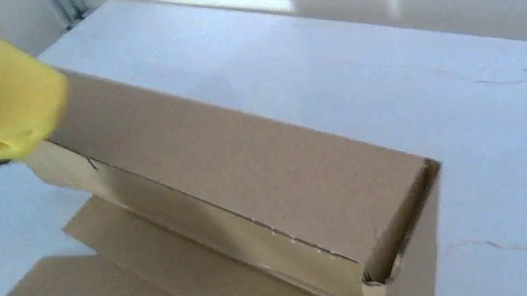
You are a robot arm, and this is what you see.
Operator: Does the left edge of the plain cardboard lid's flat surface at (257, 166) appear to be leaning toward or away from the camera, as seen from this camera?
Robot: Away from the camera
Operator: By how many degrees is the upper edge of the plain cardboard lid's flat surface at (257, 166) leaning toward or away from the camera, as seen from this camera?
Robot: 46 deg away from the camera
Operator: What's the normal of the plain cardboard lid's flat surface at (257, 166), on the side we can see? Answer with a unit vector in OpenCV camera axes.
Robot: [-0.24, -0.72, -0.65]
